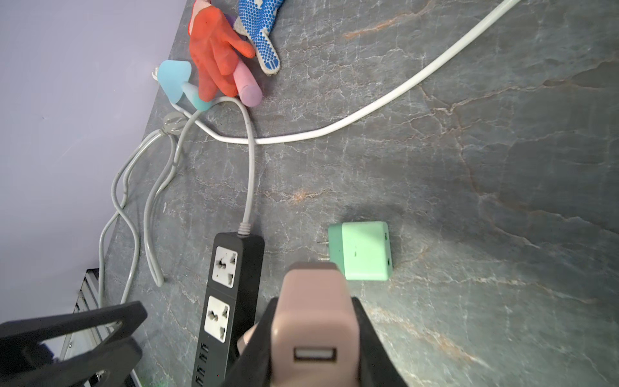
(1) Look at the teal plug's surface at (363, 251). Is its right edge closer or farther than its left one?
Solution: closer
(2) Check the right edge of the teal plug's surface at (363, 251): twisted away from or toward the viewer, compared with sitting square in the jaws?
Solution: toward
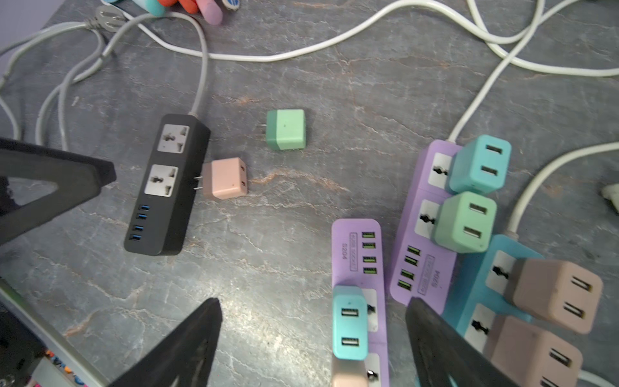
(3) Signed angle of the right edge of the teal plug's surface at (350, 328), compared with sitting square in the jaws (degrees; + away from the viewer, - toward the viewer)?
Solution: -7
